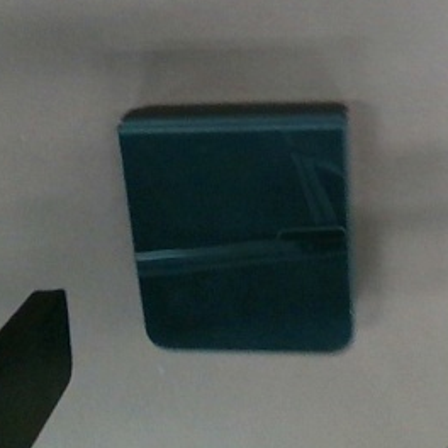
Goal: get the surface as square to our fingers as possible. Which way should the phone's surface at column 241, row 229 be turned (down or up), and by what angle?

Turn it 7 degrees up.

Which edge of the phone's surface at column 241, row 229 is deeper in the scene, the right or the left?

The left edge.

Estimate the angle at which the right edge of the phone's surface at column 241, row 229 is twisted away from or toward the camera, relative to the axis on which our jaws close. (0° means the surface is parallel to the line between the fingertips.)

6 degrees toward the camera.

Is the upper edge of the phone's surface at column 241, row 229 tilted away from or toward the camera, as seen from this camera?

Toward the camera.

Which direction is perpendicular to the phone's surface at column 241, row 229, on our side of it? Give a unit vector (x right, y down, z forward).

x=-0.20, y=0.46, z=-0.86

